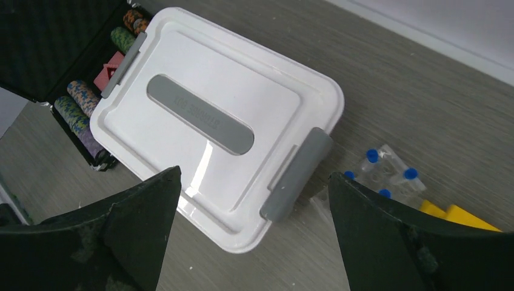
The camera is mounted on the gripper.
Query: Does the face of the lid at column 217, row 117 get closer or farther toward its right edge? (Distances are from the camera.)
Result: Closer.
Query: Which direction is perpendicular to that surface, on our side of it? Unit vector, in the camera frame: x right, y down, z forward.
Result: [-0.29, -0.19, -0.94]
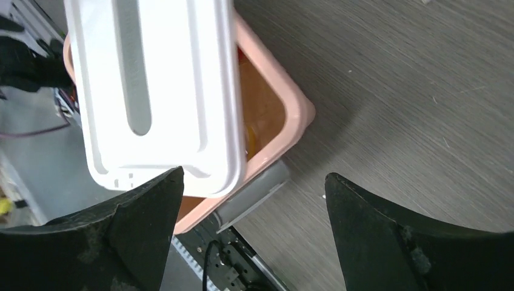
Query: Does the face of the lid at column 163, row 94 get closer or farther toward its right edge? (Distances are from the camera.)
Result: Closer.
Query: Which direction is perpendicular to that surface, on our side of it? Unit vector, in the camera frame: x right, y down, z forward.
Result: [-0.45, 0.11, -0.89]
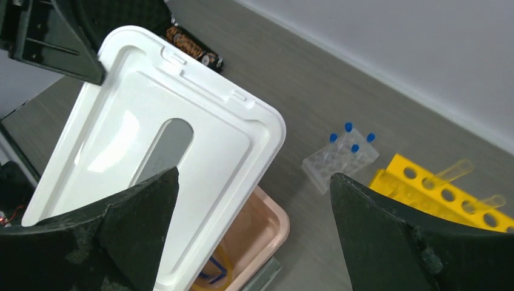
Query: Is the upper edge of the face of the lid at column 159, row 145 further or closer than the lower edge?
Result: Closer.
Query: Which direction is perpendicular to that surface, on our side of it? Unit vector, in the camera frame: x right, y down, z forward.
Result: [0.05, 0.24, -0.97]
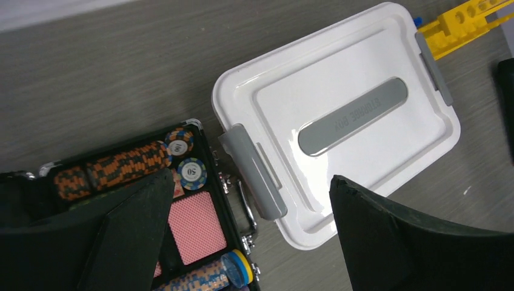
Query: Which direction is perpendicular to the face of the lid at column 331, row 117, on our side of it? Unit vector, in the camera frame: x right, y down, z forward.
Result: [0.27, -0.07, -0.96]
